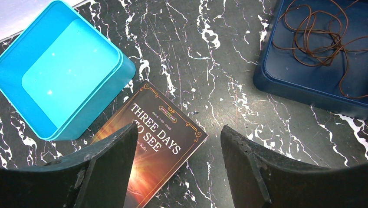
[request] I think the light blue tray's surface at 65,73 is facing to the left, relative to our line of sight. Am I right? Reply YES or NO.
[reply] YES
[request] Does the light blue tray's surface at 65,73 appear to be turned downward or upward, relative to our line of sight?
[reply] Upward
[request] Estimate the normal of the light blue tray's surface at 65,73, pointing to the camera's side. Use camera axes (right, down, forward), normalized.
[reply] [-0.13, -0.16, -0.98]
